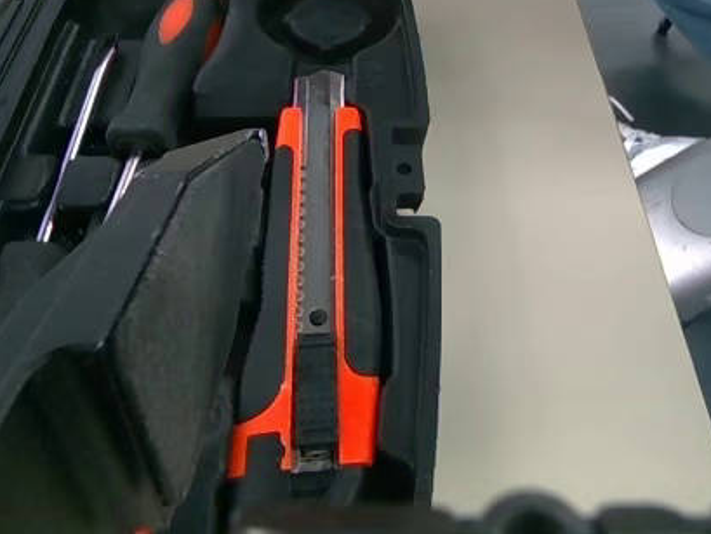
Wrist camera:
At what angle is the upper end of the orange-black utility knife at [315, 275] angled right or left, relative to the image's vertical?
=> right by 3°
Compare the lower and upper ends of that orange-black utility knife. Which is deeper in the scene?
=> upper
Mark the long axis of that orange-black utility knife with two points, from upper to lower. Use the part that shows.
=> [326, 71] and [304, 505]
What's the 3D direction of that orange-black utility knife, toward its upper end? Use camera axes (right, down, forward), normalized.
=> [0.00, -0.90, 0.44]
